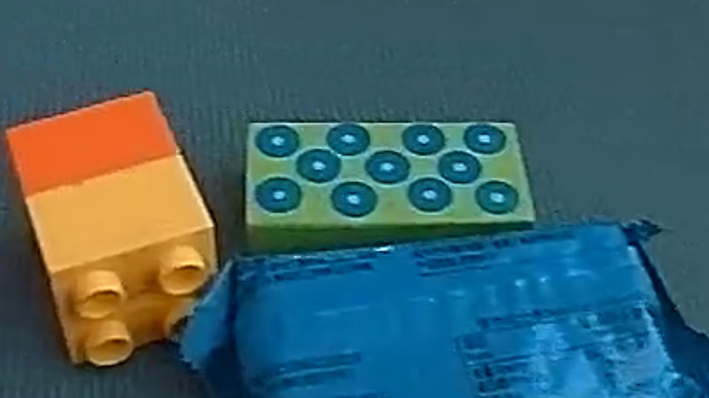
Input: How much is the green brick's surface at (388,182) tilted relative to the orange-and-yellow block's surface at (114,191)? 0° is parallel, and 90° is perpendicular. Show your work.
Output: Normal (right, down, forward): x=0.06, y=-0.65, z=-0.75
Other normal: x=0.07, y=-0.64, z=-0.77
Result: 2 degrees
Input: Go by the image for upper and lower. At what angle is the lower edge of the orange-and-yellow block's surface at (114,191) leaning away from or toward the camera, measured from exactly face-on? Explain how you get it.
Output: Normal (right, down, forward): x=0.07, y=-0.64, z=-0.77
Result: toward by 40 degrees
